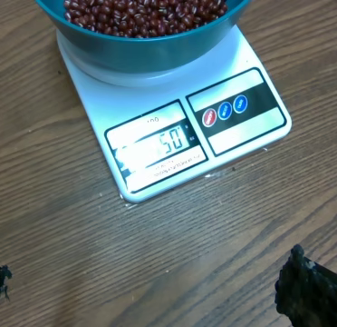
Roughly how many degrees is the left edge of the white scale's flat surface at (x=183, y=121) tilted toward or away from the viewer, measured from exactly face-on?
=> Toward by 7 deg
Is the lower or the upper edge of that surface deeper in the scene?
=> Upper
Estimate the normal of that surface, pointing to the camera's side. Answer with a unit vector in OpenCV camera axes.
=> [0.08, -0.19, -0.98]
